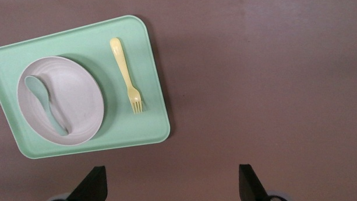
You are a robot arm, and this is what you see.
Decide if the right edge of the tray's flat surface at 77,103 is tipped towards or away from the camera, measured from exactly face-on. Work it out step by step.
Normal (right, down, forward): (-0.17, 0.30, -0.94)
Result: towards
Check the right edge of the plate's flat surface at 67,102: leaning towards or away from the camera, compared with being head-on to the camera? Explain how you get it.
Normal (right, down, forward): (-0.14, 0.29, -0.95)
Result: towards
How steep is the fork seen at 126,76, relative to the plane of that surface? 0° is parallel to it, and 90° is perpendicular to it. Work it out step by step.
Ends: upper 112,38; lower 139,112
Axis, lower to upper (right, down, forward): (-0.29, -0.92, -0.27)
Other normal: (-0.14, 0.29, -0.95)
Result: 2°
